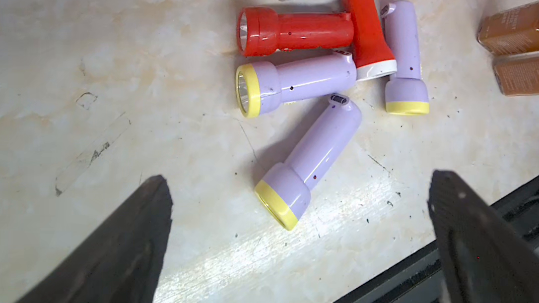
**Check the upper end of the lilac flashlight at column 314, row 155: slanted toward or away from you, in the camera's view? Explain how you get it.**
Ends: upper column 353, row 102; lower column 272, row 214
Axis, lower to upper (right, down, forward): [0.66, -0.71, 0.22]
Result: Away.

